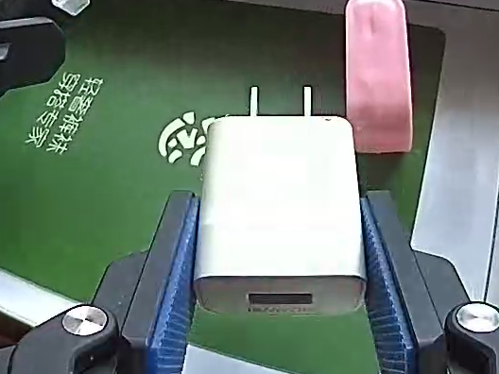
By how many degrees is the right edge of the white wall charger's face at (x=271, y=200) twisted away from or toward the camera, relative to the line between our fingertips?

Toward by 1 degree.

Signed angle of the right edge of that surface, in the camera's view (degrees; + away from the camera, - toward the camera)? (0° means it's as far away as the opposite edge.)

-1

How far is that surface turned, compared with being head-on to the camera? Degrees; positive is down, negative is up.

-30

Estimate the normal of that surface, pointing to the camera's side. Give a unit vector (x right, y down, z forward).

[-0.05, -0.51, -0.86]

